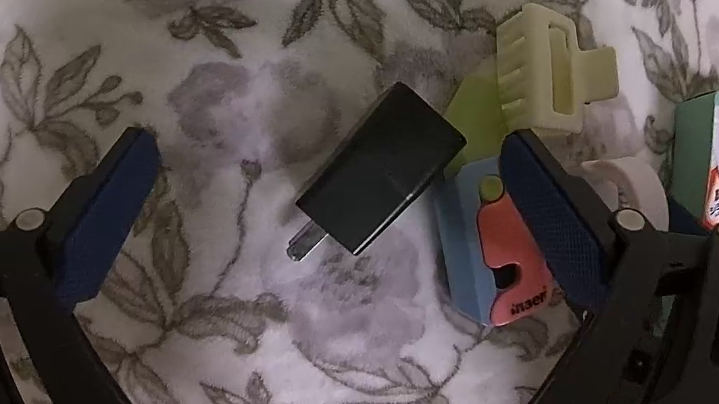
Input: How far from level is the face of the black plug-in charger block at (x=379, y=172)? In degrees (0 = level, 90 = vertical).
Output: 6°
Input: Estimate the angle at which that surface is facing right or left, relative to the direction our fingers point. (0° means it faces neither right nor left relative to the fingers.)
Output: 0°
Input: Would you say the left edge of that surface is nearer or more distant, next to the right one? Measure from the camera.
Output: nearer
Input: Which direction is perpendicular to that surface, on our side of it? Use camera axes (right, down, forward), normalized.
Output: x=0.10, y=0.17, z=-0.98
